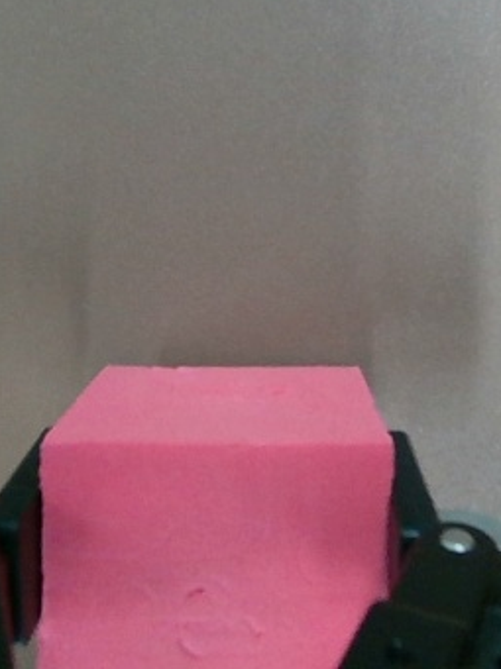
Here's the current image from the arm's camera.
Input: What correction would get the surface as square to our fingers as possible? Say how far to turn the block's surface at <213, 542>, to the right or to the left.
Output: Turn it left by 2°.
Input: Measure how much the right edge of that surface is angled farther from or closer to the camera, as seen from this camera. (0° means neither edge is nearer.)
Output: Closer by 3°.
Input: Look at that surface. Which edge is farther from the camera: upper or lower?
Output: Lower.
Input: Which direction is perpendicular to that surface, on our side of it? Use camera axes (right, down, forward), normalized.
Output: (0.00, 0.15, -0.99)
